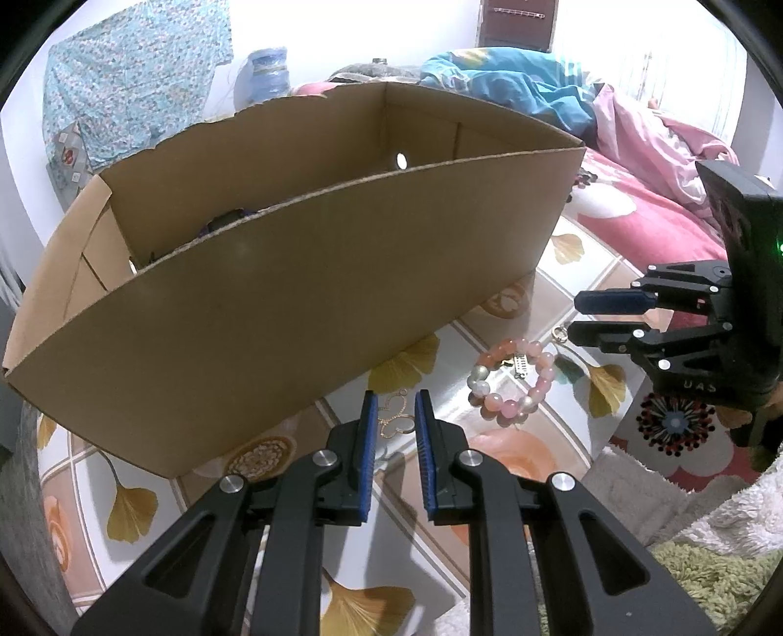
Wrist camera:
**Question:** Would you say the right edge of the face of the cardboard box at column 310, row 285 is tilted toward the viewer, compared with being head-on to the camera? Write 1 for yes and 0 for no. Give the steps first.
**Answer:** Normal (right, down, forward): (0.59, 0.67, -0.45)
Result: 0

